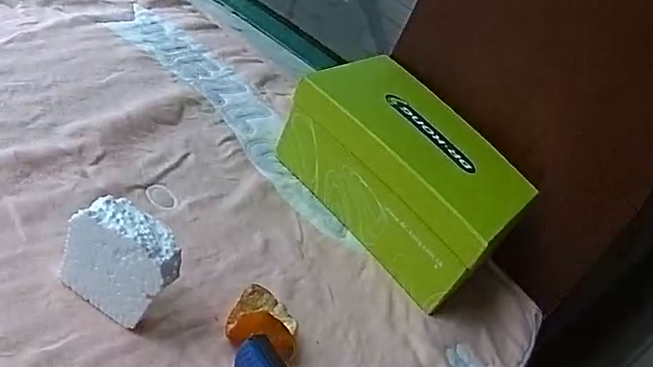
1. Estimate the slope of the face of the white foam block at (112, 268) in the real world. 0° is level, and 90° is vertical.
86 deg.
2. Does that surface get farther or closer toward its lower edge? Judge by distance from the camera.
Farther.
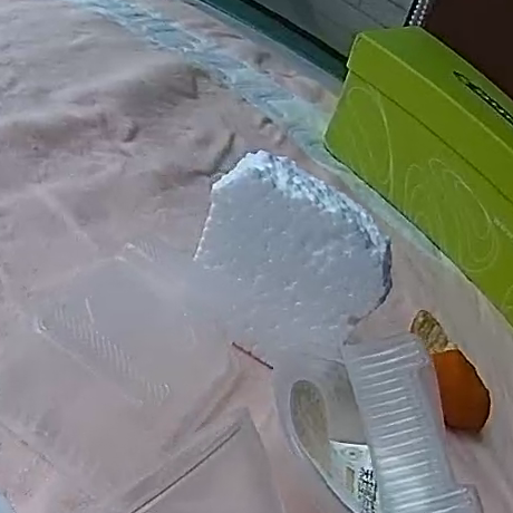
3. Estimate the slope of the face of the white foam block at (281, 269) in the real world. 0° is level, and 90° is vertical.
87 deg.
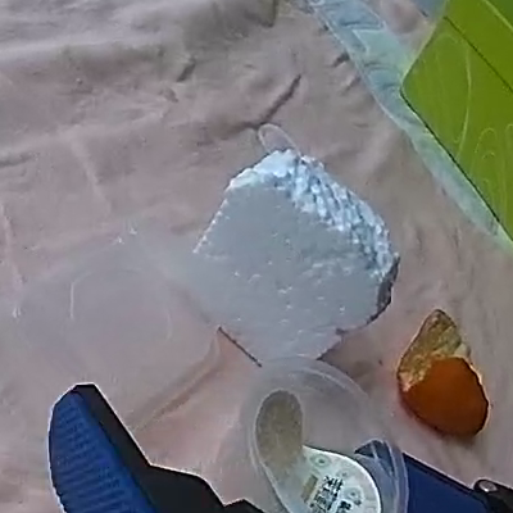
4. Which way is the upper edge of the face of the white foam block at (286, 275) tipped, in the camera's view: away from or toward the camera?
Toward.
